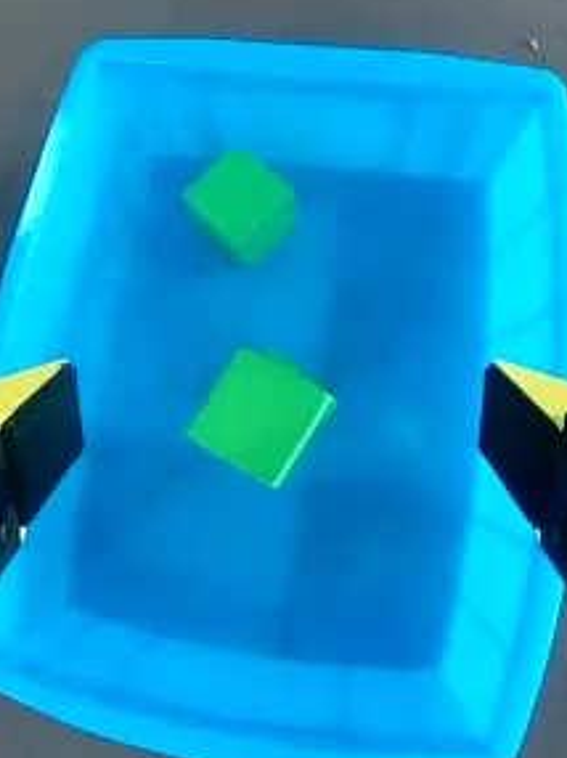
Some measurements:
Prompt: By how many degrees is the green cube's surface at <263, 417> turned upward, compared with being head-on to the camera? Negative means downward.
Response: 1

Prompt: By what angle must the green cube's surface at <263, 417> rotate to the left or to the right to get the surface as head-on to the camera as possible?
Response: turn it 6 deg to the right

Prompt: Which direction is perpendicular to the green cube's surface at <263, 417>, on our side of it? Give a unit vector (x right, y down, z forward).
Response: x=-0.07, y=-0.09, z=-0.99

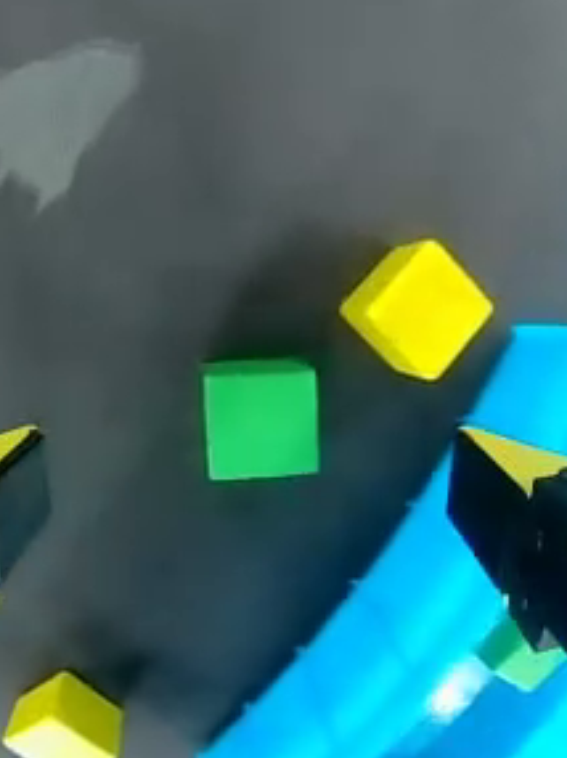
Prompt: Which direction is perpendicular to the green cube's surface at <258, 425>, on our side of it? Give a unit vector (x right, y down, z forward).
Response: x=0.15, y=0.16, z=-0.98

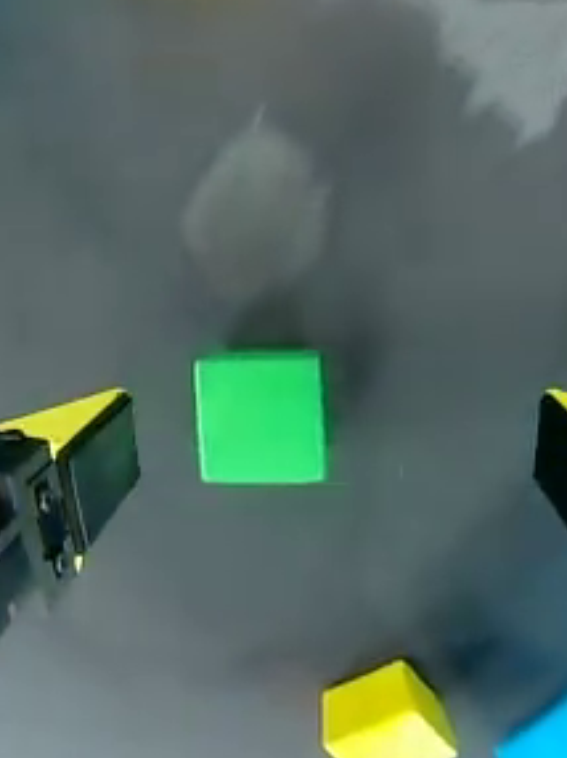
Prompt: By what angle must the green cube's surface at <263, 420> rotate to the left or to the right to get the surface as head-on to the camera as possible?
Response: turn it 7 deg to the right

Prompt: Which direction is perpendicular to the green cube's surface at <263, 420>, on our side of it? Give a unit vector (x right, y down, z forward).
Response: x=-0.09, y=0.13, z=-0.99

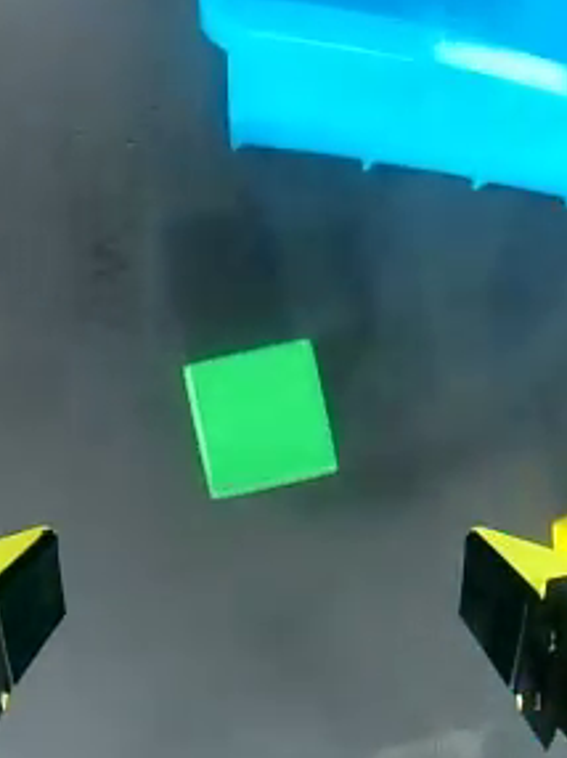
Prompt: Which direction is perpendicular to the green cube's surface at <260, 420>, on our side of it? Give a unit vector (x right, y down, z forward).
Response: x=0.02, y=0.02, z=-1.00

